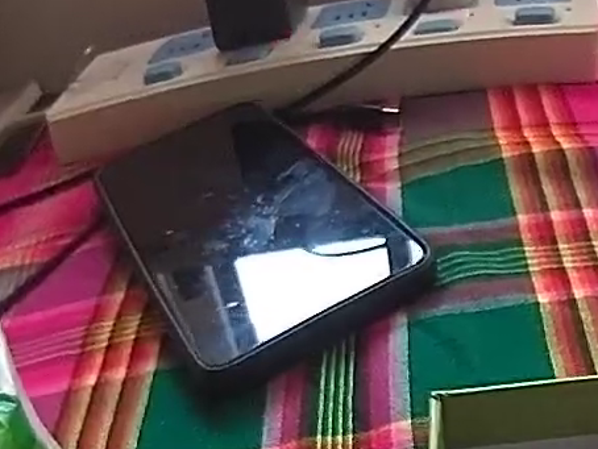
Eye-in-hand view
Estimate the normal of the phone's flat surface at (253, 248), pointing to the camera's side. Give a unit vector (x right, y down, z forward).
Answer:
(-0.23, -0.82, -0.53)
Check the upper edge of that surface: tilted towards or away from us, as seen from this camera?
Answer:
away
